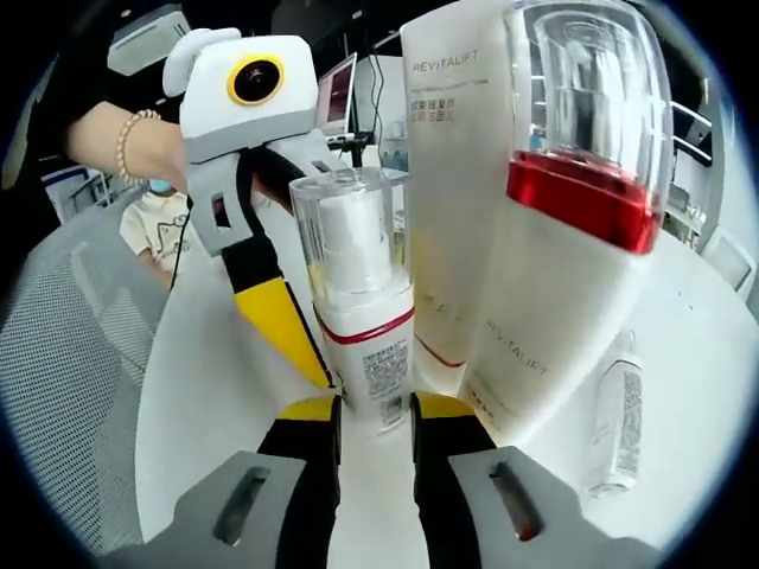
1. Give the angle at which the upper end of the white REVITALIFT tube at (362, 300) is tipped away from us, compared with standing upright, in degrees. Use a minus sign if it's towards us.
7
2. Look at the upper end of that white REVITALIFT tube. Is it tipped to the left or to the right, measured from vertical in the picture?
left
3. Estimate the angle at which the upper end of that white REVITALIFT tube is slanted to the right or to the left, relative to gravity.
left by 2°
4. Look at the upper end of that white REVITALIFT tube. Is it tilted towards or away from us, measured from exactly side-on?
towards
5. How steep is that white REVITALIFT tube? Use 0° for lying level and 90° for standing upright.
83°
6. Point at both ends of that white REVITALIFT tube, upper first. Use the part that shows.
(341, 170) and (386, 430)
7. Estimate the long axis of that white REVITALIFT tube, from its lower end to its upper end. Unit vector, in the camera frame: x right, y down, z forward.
x=-0.11, y=-0.88, z=-0.46
